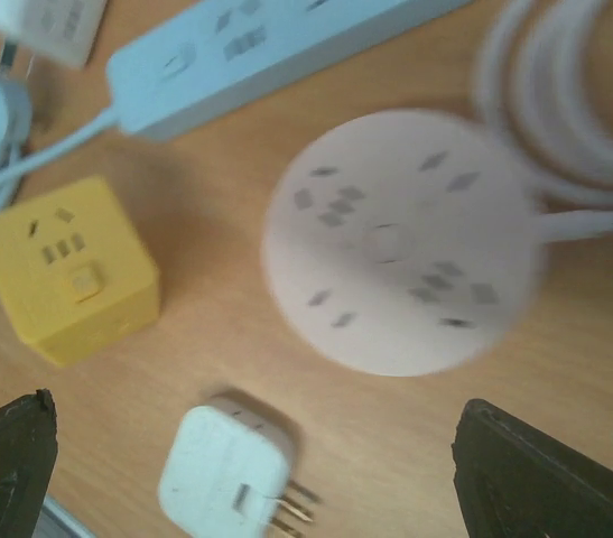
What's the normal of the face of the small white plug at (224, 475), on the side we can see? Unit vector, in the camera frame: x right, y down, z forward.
x=-0.25, y=0.02, z=-0.97

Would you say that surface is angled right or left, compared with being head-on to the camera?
Left

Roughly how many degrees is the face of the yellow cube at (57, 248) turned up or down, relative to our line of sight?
Up by 25°

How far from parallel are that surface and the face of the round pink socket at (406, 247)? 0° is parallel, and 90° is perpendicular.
43°

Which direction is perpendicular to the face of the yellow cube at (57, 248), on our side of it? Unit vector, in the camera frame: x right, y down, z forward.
x=0.33, y=-0.38, z=-0.86

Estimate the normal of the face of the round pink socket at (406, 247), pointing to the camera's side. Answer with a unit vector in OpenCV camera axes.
x=-0.28, y=0.01, z=-0.96

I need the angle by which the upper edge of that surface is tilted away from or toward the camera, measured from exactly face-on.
Away by 2°

